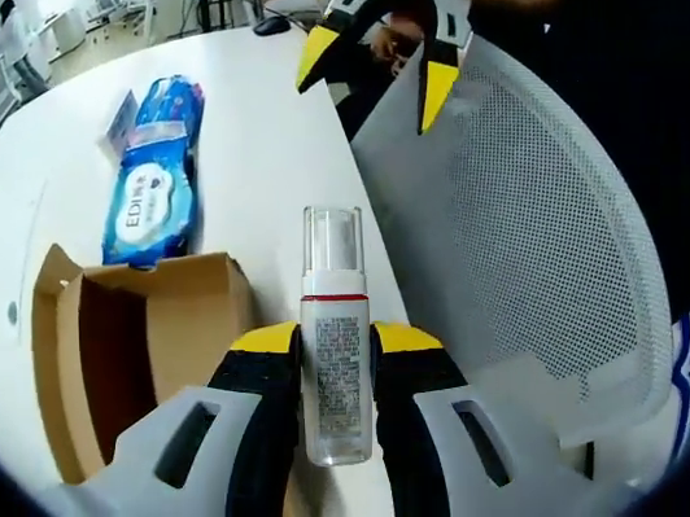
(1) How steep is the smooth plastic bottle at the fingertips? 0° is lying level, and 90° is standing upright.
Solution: 7 degrees.
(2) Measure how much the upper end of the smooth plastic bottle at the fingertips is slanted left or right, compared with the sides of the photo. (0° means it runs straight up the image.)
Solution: 3 degrees left.
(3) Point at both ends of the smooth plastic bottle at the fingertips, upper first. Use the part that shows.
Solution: x=329, y=205 and x=345, y=466
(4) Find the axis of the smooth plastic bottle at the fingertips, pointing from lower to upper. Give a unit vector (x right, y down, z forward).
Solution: (-0.06, -0.97, 0.24)
